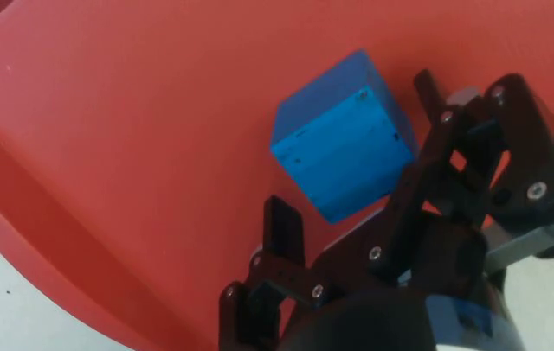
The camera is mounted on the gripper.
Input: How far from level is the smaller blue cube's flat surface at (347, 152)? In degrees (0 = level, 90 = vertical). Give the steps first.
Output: Normal (right, down, forward): [-0.11, 0.49, -0.86]
Up: [-0.07, 0.52, -0.85]
Result: 3 deg
